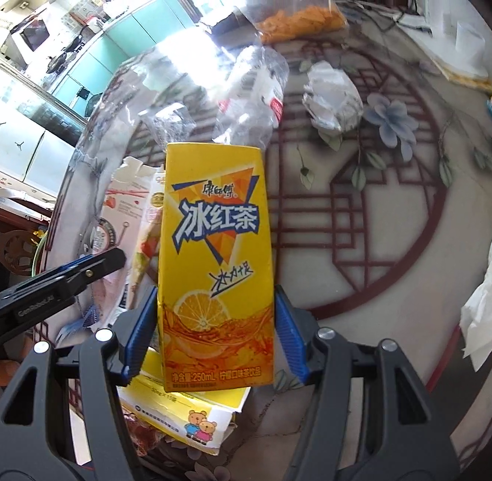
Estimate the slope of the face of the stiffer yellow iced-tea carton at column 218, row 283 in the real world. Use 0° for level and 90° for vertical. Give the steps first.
Normal (right, down, forward): (0.28, -0.14, -0.95)
Up: (-0.30, -0.25, -0.92)
Result: 34°

